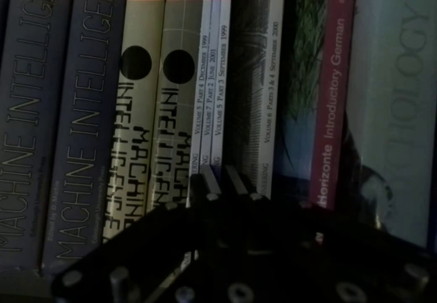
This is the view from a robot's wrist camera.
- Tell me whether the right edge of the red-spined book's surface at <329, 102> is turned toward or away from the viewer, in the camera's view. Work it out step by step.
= Normal (right, down, forward): x=0.24, y=0.01, z=-0.97
Result: Away from the viewer.
